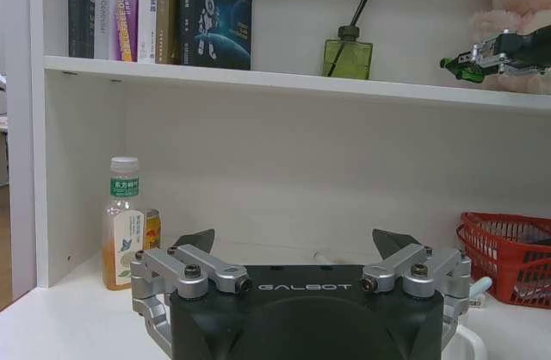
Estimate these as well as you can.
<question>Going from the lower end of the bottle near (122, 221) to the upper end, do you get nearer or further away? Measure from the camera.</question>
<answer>nearer</answer>
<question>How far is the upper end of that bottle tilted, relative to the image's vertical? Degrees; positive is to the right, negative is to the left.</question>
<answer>4</answer>
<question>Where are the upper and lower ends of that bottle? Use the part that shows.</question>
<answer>(127, 157) and (117, 289)</answer>
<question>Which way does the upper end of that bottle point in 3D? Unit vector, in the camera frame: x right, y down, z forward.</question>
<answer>(0.08, -0.99, -0.07)</answer>
